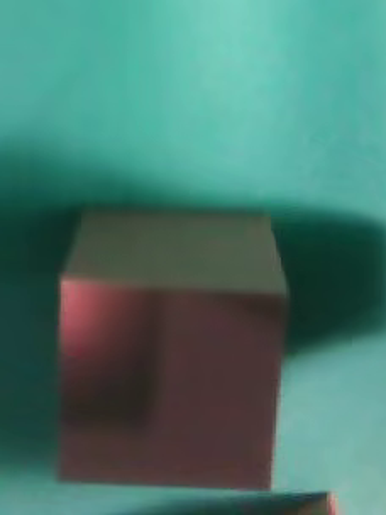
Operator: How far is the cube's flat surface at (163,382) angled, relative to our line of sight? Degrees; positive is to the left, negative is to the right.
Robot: 4
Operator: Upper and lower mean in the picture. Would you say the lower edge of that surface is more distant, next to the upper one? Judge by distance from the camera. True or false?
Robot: True.
